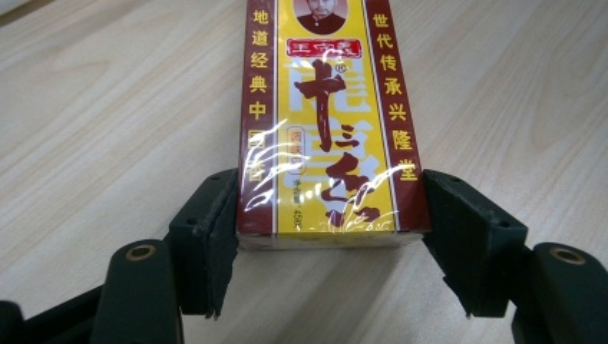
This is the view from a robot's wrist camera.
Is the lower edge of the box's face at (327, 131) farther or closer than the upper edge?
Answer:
Closer.
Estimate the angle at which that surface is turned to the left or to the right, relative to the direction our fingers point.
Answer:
To the right by 4 degrees.
